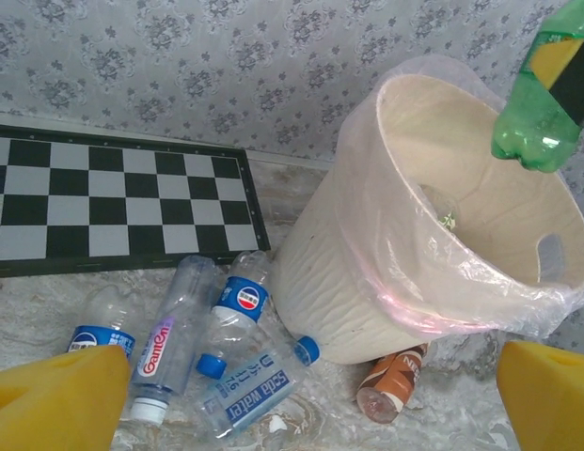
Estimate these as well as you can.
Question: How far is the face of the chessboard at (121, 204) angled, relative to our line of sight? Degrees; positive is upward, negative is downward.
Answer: 34

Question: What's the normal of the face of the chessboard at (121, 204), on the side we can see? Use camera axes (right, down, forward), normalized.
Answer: (0.41, -0.52, -0.75)

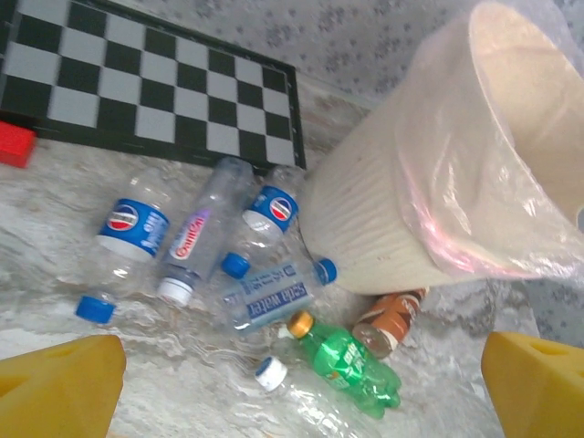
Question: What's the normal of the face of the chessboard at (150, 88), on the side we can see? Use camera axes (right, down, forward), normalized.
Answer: (0.49, -0.33, -0.80)

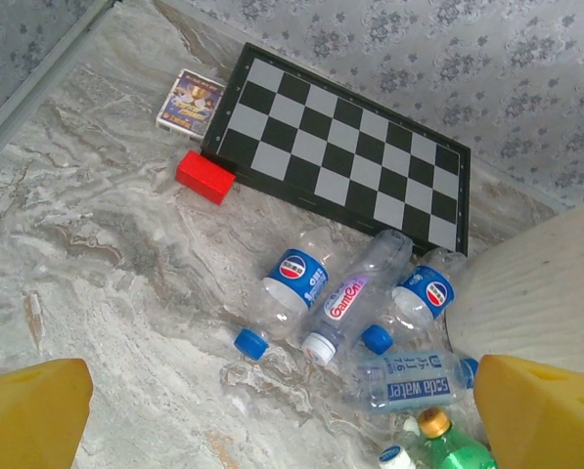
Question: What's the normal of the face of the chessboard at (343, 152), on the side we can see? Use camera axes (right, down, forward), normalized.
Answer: (0.35, -0.34, -0.87)

